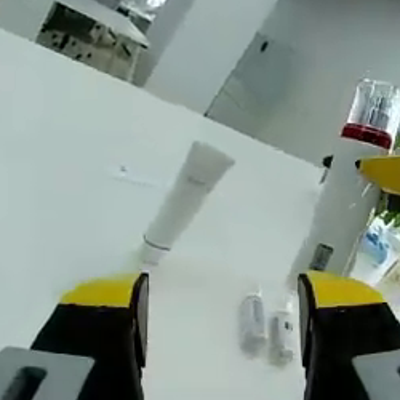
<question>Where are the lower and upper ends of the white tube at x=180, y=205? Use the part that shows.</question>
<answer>x=144, y=262 and x=215, y=148</answer>
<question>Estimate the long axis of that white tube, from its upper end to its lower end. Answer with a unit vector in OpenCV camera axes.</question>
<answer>(-0.49, 0.78, 0.38)</answer>
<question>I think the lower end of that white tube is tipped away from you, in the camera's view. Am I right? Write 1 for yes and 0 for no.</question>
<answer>1</answer>
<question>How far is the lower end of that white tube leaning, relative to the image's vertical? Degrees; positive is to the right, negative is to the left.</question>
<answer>-32</answer>
